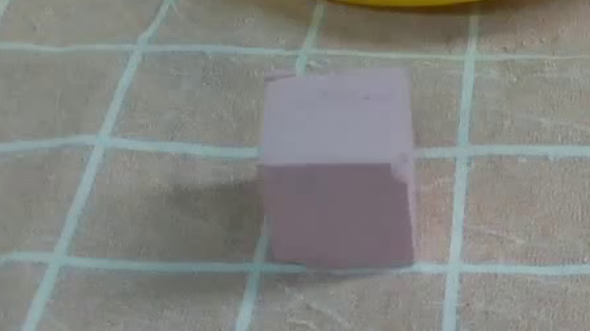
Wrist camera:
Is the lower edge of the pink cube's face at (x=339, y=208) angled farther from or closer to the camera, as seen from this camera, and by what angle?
45° farther
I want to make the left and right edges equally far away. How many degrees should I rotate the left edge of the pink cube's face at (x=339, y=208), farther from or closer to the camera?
Turn it 8° closer to the camera
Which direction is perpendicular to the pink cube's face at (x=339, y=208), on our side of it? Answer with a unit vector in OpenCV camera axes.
[-0.12, 0.68, -0.72]
